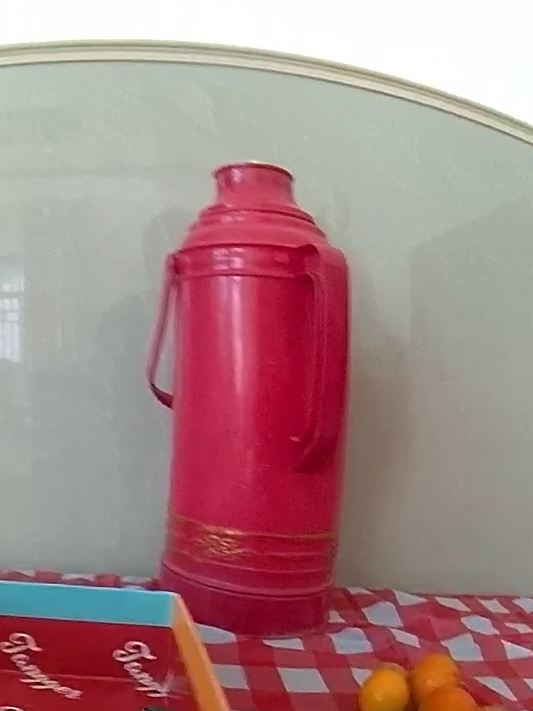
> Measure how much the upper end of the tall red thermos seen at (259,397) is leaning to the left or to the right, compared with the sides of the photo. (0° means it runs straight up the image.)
2 degrees right
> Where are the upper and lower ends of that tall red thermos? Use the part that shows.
(250,163) and (237,632)
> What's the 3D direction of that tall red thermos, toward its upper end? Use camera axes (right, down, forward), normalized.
[0.05, -1.00, 0.04]
